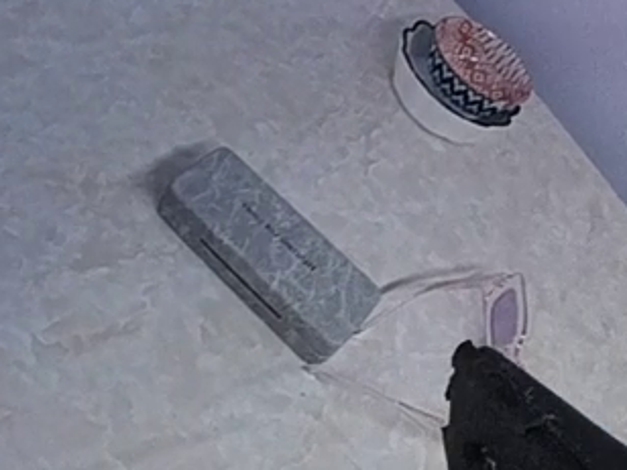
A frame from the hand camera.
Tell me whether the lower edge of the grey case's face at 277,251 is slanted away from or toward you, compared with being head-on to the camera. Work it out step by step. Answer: Normal (right, down, forward): [0.43, -0.52, -0.73]
Result: Toward me.
